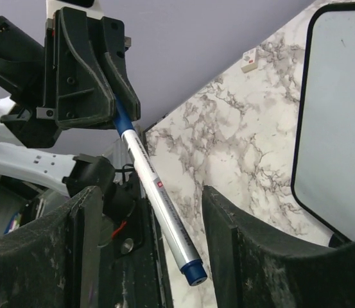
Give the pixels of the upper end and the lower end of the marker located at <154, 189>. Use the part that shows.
<112, 99> and <198, 284>
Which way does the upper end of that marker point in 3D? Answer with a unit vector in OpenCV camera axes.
x=-0.40, y=-0.66, z=0.64
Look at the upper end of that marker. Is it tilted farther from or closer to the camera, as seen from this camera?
Farther
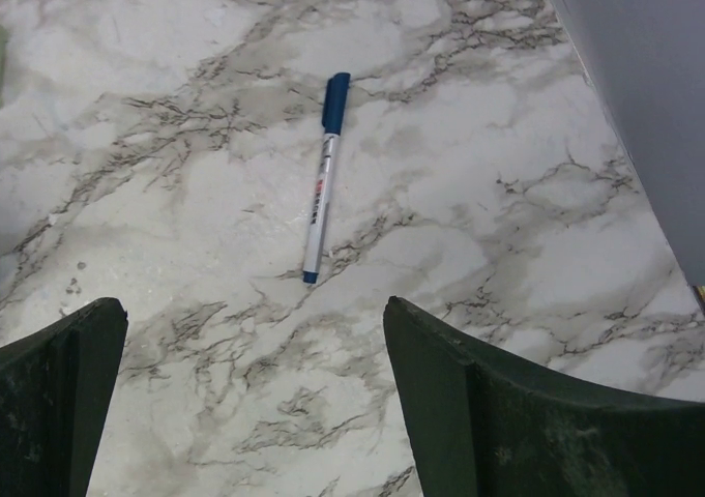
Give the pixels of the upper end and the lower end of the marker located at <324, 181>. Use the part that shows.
<339, 72> and <309, 283>
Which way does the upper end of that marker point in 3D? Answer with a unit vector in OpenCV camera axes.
x=0.14, y=-0.99, z=0.01
